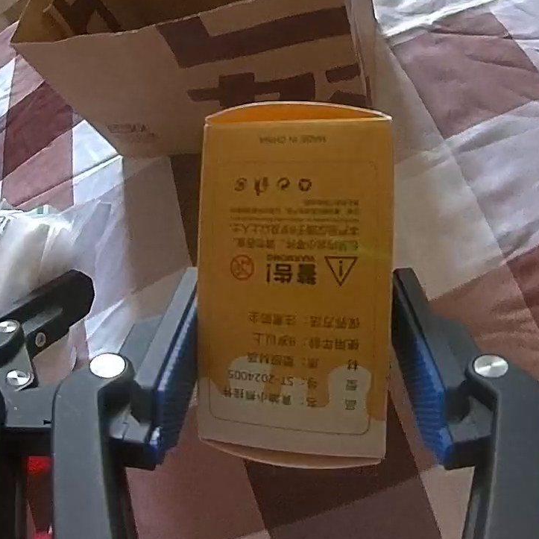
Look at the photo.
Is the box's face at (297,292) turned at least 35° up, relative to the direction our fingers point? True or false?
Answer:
false
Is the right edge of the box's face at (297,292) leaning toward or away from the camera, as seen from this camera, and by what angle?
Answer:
toward by 12°
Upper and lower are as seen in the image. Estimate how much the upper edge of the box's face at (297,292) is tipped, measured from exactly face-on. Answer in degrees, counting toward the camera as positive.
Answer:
7
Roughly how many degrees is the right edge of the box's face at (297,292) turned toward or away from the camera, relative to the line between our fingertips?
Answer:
toward by 12°
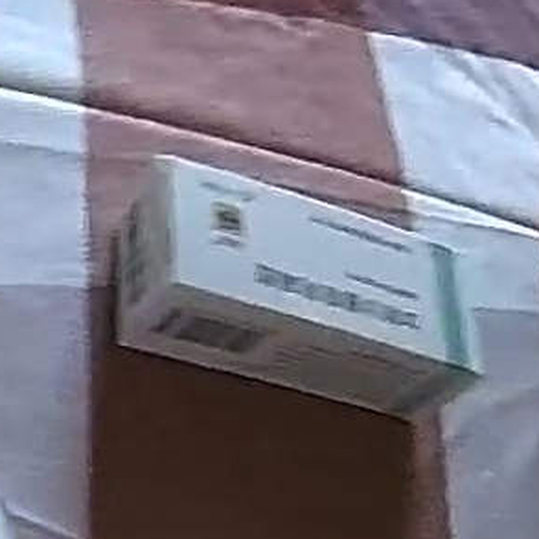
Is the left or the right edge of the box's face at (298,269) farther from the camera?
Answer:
right
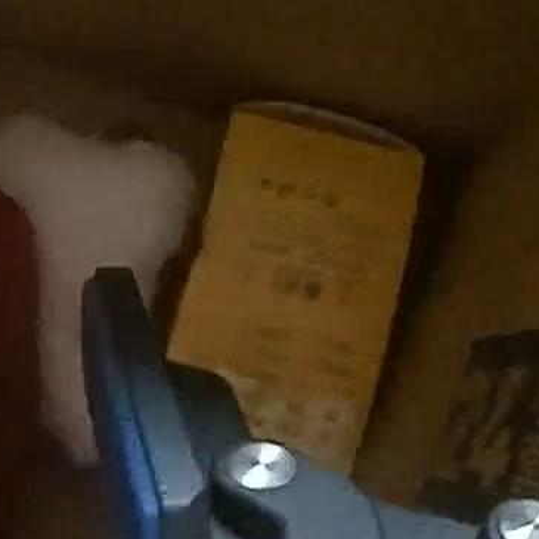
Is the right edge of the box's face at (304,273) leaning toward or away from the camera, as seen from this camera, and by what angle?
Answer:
away by 10°
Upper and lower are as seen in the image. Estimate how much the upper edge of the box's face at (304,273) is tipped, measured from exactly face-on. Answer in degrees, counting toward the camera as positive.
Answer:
-4
